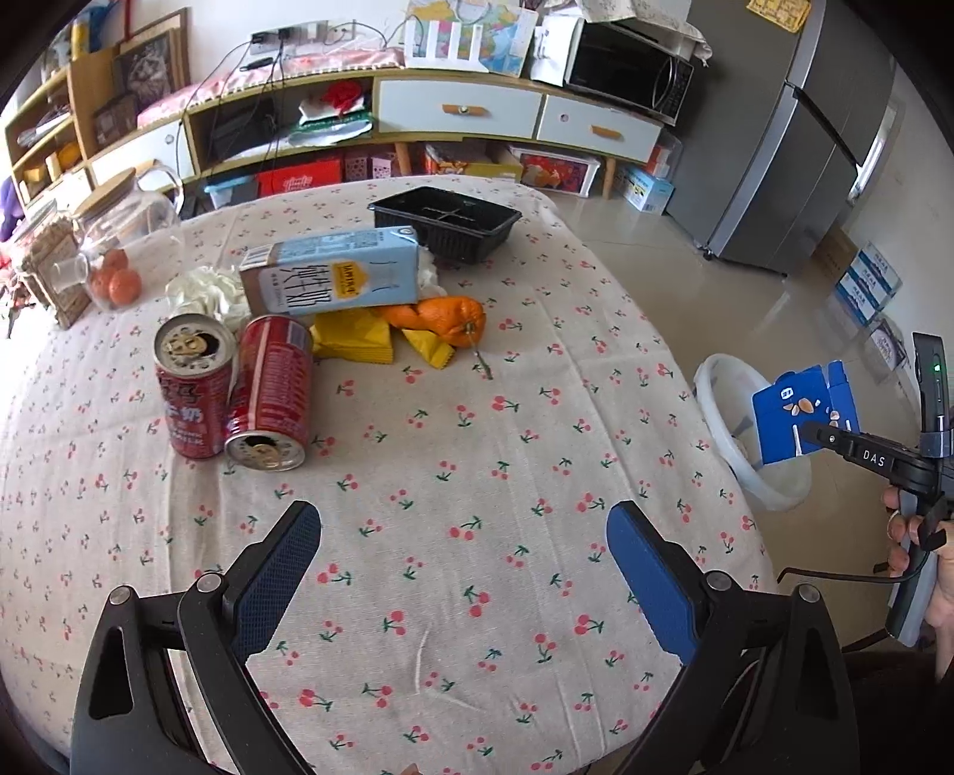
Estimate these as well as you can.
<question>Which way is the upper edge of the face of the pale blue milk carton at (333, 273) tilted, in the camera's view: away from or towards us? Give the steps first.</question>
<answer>Normal (right, down, forward): x=0.24, y=0.72, z=-0.65
Result: towards</answer>
